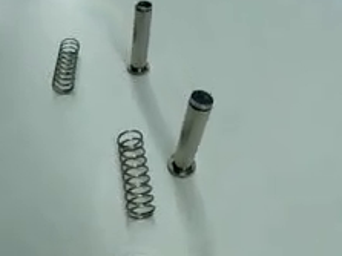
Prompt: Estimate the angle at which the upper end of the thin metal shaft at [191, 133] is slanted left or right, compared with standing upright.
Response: 0 degrees

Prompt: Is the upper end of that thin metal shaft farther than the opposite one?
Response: no

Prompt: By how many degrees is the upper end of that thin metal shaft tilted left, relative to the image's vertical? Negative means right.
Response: -17

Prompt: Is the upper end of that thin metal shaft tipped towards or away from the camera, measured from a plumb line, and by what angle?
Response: 0 degrees

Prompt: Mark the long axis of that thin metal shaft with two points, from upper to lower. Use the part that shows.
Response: [204, 91] and [178, 176]

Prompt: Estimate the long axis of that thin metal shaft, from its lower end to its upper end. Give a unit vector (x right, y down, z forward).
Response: x=0.14, y=-0.64, z=-0.75

